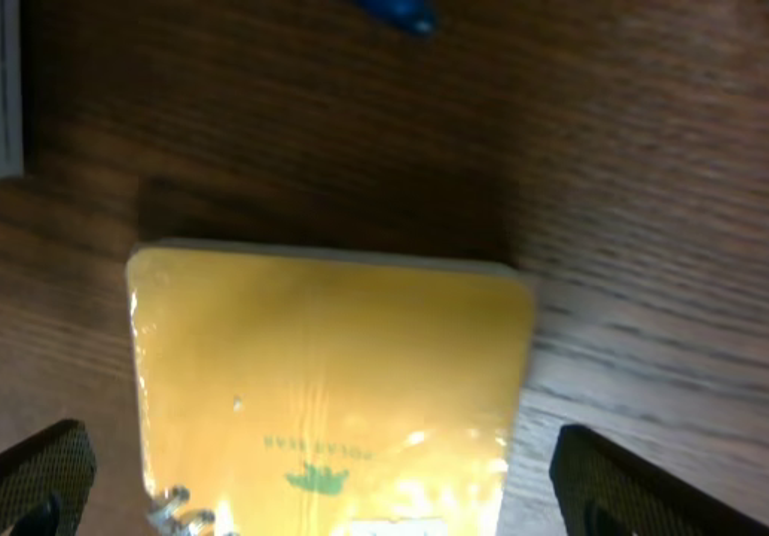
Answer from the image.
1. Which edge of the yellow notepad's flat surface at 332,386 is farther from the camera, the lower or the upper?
lower
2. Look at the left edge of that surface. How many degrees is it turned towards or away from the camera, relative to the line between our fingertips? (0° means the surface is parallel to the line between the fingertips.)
5° away
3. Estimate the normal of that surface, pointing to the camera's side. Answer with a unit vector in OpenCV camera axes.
(0.02, 0.29, -0.96)
